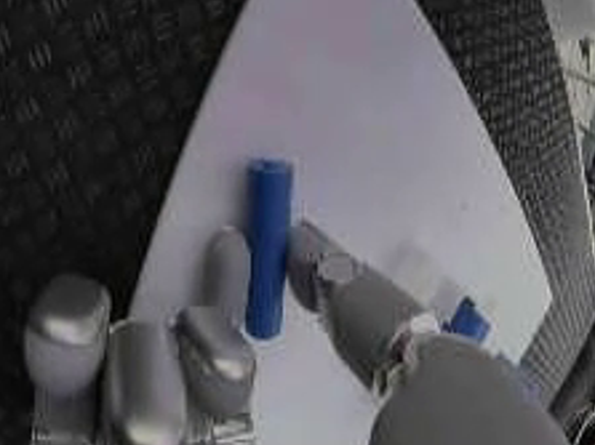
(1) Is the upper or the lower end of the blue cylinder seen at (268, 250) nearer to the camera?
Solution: The upper end.
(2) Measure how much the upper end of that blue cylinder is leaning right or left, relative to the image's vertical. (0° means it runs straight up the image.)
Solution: 1° right.
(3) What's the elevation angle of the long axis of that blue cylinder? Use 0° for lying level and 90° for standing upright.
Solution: 6°.
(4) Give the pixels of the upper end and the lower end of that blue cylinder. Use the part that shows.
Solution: (271, 160) and (266, 339)
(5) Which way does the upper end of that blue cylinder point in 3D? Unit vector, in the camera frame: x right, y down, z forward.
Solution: x=0.07, y=-0.89, z=-0.44
